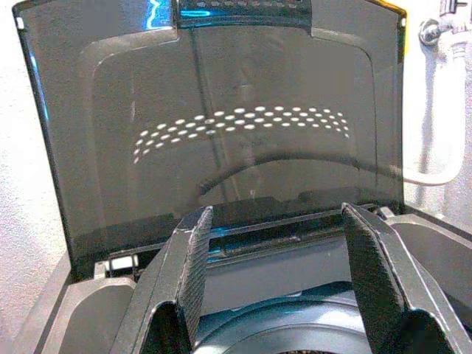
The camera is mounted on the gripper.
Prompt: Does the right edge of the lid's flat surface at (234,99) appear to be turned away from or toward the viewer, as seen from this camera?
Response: away from the viewer

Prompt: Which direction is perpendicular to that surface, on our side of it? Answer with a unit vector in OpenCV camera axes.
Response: [0.28, 0.26, -0.92]

